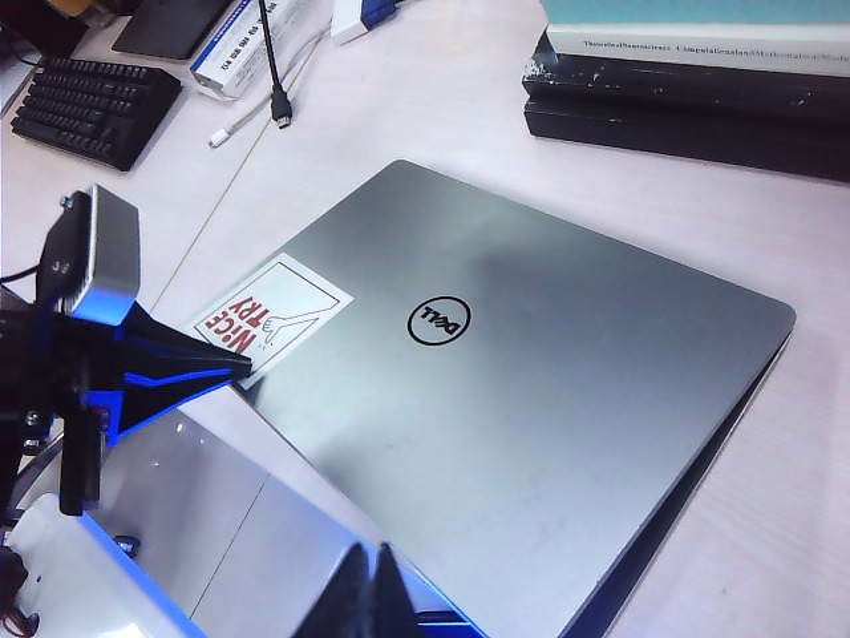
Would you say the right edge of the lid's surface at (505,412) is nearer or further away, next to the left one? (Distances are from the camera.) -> Nearer
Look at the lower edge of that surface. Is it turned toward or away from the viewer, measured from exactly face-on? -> Toward
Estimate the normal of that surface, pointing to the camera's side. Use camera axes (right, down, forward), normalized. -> x=-0.24, y=-0.64, z=-0.73
